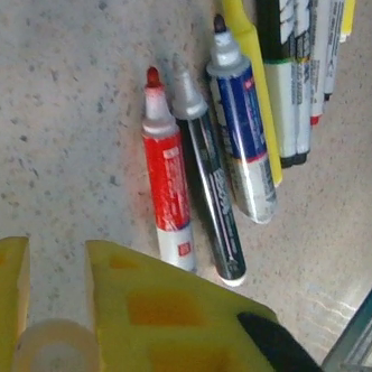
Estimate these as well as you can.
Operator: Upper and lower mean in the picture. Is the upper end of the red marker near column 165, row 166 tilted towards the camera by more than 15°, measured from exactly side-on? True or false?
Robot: True.
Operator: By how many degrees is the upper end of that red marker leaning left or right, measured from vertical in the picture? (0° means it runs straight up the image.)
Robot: 8° left.
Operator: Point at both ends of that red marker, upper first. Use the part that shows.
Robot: column 150, row 67 and column 180, row 272
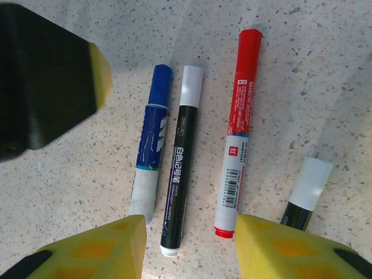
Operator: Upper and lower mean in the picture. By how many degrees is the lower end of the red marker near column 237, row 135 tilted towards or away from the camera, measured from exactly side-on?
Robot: 8° towards the camera.
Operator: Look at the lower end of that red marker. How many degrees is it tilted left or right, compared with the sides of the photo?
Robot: 8° left.
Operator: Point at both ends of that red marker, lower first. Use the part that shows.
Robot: column 223, row 237 and column 251, row 29
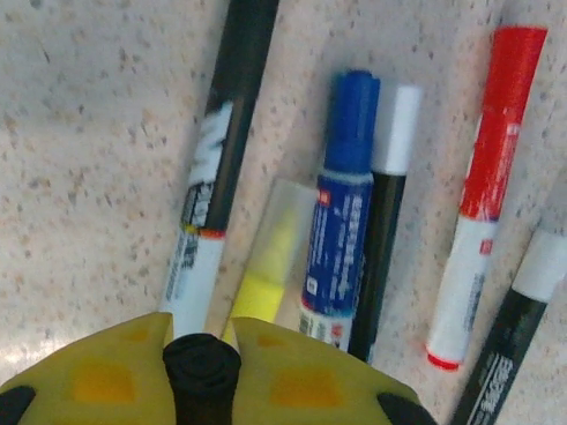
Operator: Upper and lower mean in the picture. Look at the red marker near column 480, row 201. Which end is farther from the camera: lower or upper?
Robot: The lower end.
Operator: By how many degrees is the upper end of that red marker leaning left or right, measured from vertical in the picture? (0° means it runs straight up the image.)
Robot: 14° right.
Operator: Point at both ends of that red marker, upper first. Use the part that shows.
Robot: column 521, row 26 and column 439, row 368
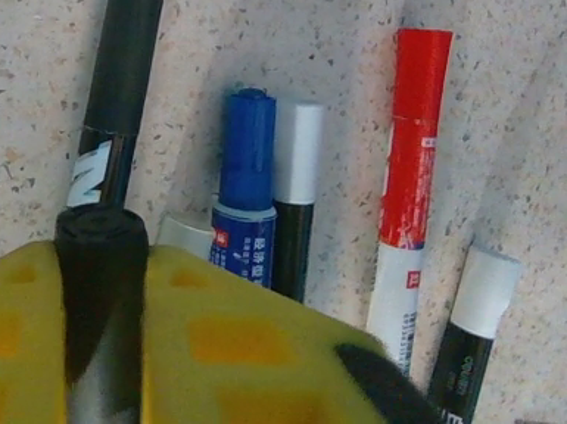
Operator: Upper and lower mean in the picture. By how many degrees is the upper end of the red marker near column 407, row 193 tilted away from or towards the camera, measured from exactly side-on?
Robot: 12° towards the camera.
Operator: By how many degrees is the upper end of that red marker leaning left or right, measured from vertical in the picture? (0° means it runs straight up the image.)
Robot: 6° right.
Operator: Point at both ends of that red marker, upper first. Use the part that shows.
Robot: column 424, row 29 and column 388, row 367
